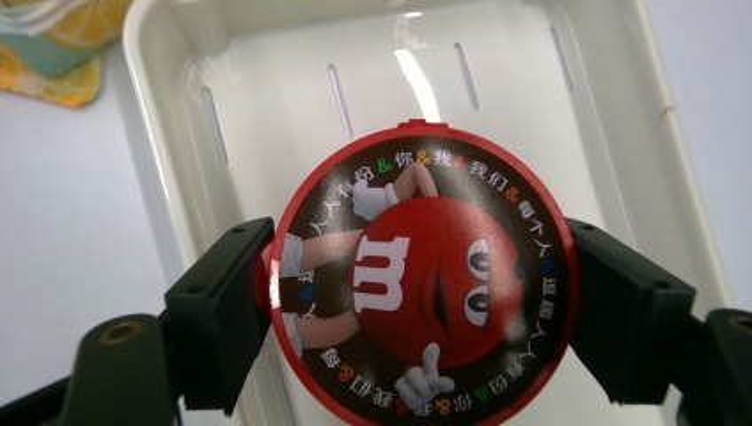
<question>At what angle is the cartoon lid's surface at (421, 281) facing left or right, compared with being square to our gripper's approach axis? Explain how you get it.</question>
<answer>Normal (right, down, forward): (0.02, -0.03, -1.00)
Fingers: (-0.01, -0.29, 0.96)
Result: 1° right</answer>
